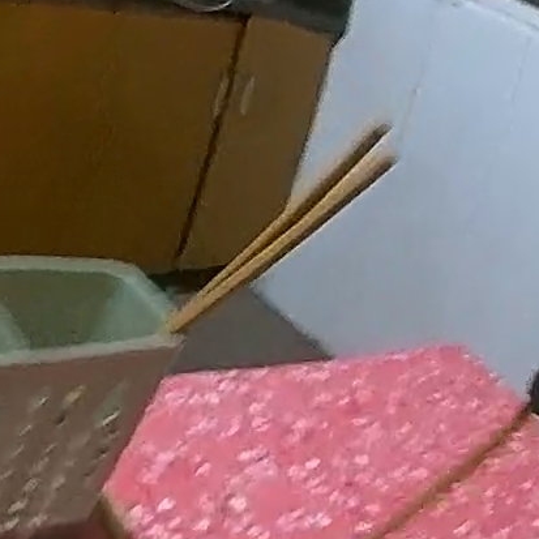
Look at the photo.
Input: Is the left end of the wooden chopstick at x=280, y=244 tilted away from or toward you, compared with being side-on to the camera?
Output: away
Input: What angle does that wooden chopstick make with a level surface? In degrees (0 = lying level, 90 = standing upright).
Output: 60 deg
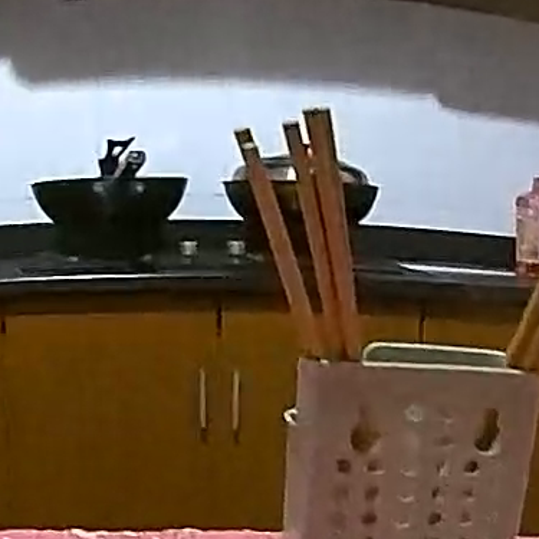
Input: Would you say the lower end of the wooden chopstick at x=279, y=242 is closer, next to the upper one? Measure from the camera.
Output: no
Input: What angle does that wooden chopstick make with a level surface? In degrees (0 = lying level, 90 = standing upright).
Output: 61 deg
